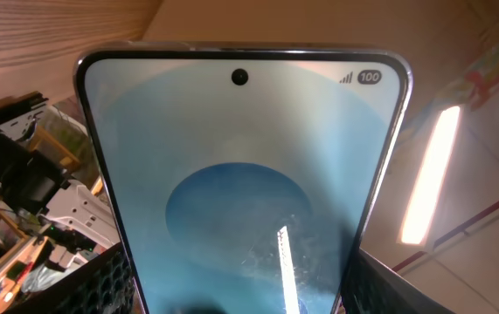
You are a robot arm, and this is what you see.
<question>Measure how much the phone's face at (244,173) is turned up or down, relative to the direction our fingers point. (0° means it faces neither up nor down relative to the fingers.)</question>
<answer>down by 3 degrees</answer>
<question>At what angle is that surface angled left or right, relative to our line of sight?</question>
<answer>left by 3 degrees</answer>
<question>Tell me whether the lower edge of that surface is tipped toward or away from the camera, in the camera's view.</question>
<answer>away from the camera</answer>
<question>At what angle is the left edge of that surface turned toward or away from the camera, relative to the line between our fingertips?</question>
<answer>away from the camera by 3 degrees</answer>
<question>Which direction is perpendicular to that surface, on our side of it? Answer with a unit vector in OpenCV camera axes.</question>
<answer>(-0.02, 0.49, -0.87)</answer>
